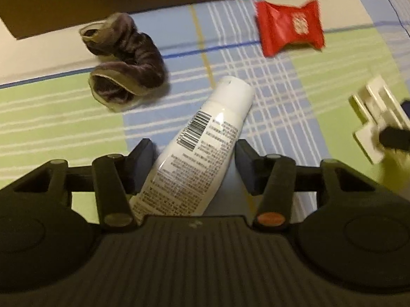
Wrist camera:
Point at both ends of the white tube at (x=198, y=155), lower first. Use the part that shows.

(x=152, y=229) and (x=242, y=80)

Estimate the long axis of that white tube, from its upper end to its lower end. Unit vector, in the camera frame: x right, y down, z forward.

x=-0.48, y=0.83, z=-0.27

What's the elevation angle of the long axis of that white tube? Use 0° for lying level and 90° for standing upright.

2 degrees

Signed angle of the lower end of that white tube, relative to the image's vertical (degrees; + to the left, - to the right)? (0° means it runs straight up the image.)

31

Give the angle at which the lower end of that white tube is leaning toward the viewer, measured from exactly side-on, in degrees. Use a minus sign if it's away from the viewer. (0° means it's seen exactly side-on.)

16

